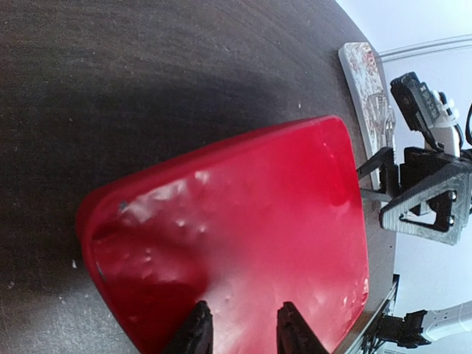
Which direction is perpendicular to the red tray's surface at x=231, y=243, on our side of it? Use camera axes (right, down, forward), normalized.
[0.63, -0.05, -0.77]

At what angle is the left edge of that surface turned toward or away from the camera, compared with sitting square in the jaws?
Toward by 41 degrees.

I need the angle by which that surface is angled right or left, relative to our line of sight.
Right by 39 degrees.

